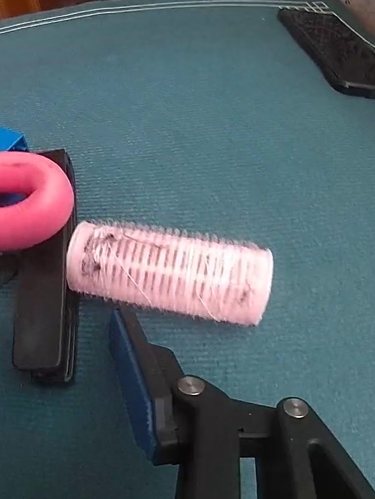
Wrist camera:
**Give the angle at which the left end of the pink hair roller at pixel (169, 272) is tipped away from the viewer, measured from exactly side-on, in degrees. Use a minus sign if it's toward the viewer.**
4

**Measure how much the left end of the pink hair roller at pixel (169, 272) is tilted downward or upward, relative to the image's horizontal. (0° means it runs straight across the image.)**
up by 10°

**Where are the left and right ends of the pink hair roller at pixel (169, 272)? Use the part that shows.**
(67, 252) and (270, 290)

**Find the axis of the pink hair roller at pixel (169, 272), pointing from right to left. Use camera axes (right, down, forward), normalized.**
[-0.99, -0.17, 0.02]

